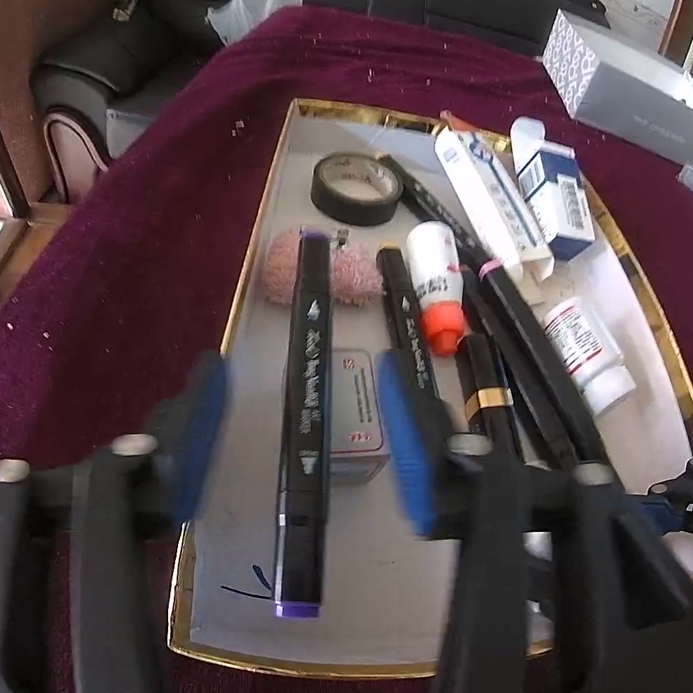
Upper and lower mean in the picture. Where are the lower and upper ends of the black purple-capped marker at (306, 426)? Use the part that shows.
(296, 617) and (315, 231)
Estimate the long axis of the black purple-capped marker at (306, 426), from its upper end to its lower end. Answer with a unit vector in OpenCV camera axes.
(0.02, 0.83, -0.55)
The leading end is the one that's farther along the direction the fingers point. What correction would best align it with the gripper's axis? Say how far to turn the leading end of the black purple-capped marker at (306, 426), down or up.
Turn it down by 29 degrees.
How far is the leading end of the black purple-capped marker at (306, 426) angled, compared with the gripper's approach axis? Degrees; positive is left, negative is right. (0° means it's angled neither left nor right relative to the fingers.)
-4
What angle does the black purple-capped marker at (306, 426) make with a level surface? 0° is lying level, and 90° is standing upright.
1 degree.
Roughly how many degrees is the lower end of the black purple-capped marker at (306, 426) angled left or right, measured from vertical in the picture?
Left by 3 degrees.
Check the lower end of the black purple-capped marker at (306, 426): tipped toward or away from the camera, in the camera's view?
Toward the camera.
